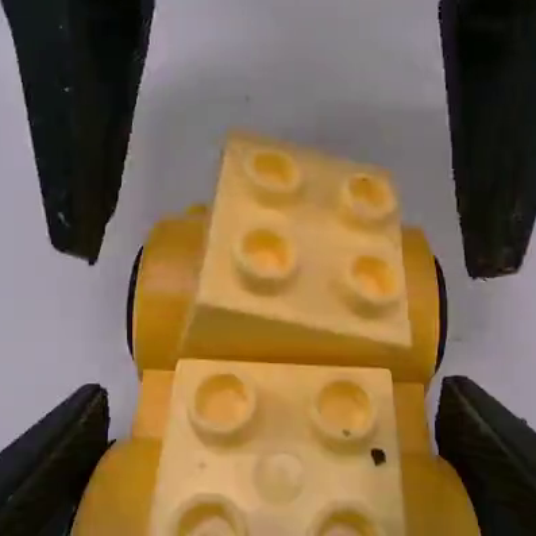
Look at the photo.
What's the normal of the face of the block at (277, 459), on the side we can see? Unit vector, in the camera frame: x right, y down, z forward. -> [0.03, -0.58, -0.82]
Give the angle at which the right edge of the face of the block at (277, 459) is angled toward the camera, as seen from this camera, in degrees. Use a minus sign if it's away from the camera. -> -2
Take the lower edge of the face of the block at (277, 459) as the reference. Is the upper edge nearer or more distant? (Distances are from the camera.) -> More distant.
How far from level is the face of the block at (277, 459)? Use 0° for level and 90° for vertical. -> 2°.
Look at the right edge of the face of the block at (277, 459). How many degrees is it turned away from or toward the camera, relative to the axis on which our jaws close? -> 3° away from the camera.
